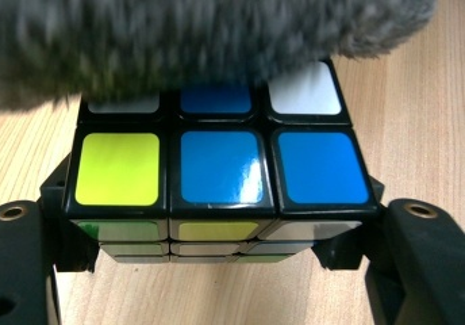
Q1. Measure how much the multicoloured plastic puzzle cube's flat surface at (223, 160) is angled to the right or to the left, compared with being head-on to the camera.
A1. to the right by 9 deg

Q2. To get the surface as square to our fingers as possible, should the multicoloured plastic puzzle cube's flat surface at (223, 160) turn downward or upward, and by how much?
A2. turn it downward by 40 deg

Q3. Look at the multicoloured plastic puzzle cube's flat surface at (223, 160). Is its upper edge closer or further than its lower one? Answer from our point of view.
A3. further

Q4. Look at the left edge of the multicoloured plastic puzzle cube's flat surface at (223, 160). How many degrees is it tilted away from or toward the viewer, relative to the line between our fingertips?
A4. 0 deg

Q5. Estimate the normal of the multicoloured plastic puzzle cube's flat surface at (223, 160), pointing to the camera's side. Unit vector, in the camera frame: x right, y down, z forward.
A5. (0.17, -0.36, -0.91)

